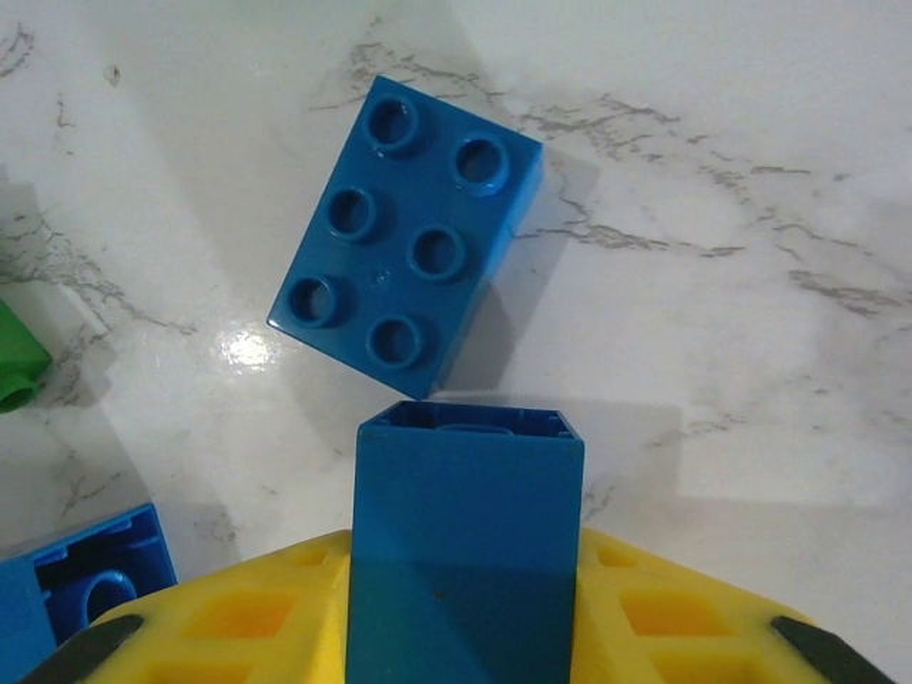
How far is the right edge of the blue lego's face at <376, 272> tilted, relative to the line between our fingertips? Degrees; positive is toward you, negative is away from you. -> 6
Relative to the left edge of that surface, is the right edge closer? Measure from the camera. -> Yes
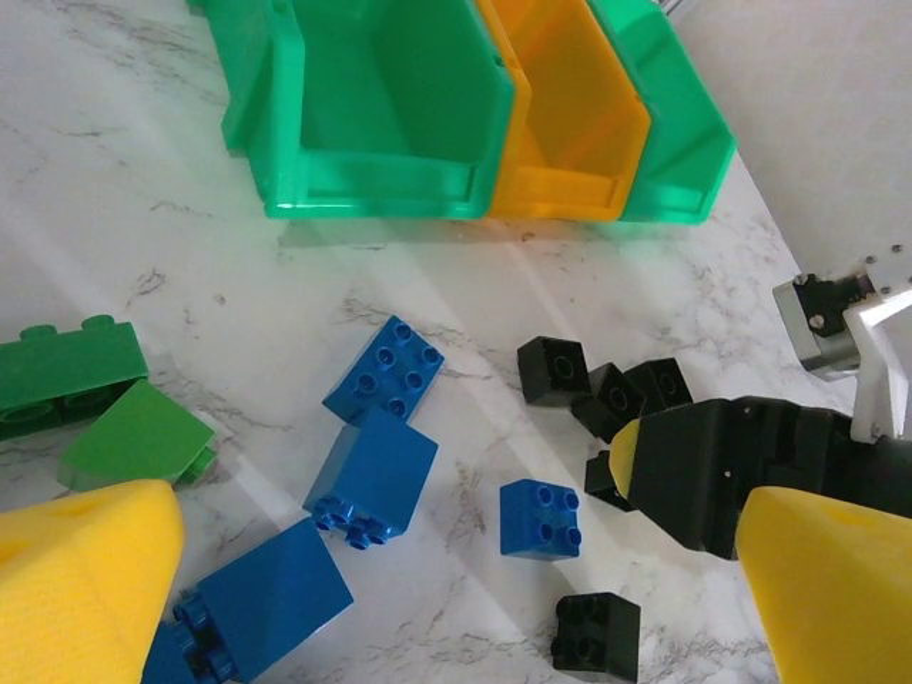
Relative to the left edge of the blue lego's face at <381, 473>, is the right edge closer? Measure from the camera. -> No
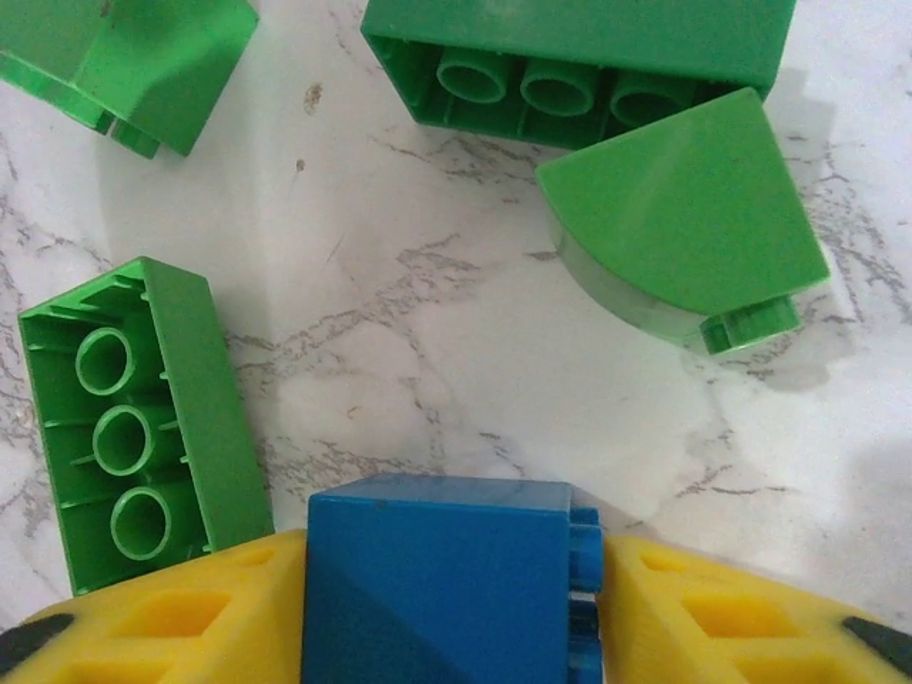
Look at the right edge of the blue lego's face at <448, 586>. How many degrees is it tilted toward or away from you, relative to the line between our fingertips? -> Toward me by 11 degrees
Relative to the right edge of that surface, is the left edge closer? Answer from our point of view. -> No
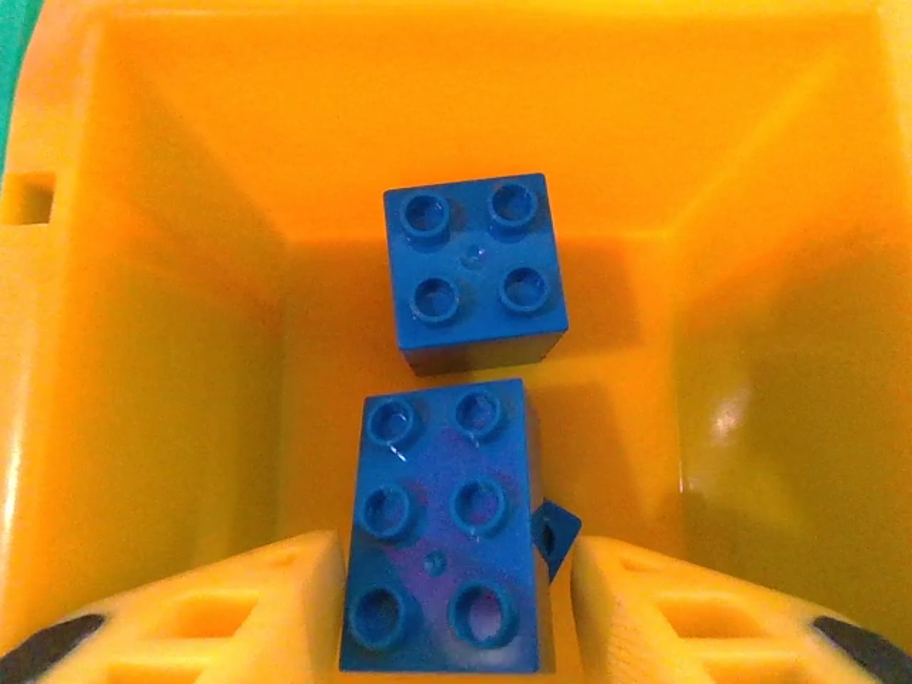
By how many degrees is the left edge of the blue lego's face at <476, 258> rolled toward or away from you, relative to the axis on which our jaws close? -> Away from me by 1 degree
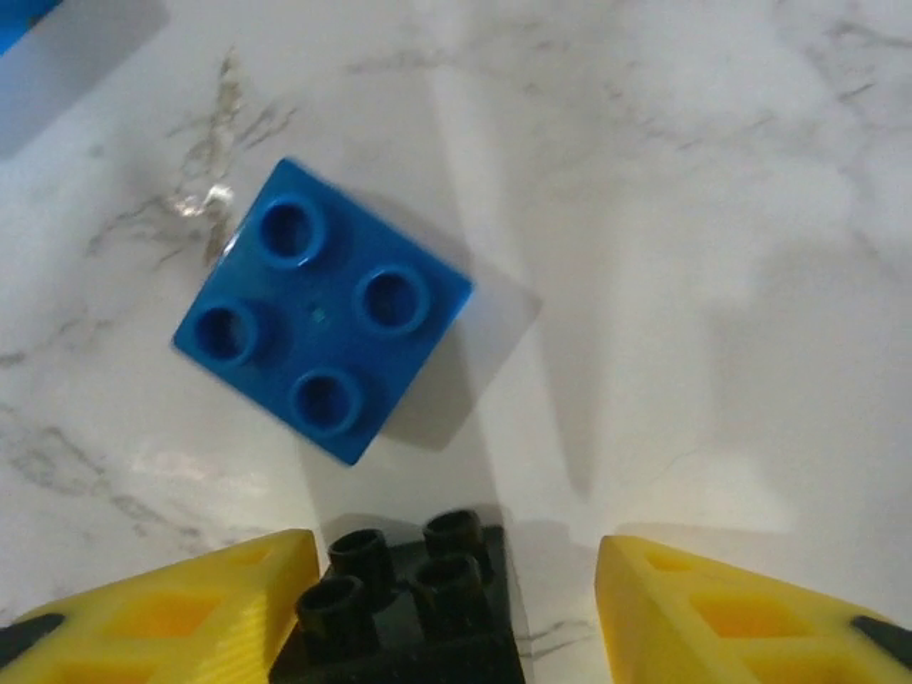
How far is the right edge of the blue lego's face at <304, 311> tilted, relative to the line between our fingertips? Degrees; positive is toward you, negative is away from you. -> -1
